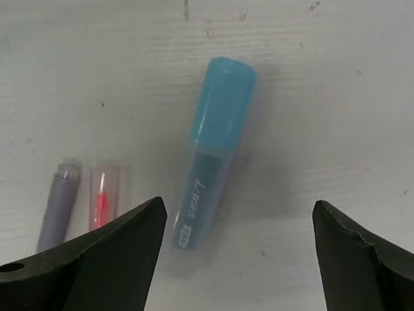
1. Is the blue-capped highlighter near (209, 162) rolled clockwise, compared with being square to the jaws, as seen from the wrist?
Yes
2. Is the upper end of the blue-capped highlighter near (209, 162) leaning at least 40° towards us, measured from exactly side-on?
No
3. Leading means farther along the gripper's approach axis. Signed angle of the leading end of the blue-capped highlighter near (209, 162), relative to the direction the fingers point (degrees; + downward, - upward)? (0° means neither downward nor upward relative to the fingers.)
-62
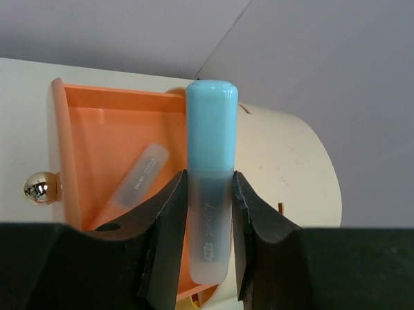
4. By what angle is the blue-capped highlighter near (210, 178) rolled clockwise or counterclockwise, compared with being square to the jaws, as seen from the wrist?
CW by 1°
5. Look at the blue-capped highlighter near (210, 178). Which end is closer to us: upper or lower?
Upper
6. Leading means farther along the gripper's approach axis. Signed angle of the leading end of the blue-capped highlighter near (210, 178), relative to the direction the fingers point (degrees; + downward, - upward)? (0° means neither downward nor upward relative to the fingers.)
-60
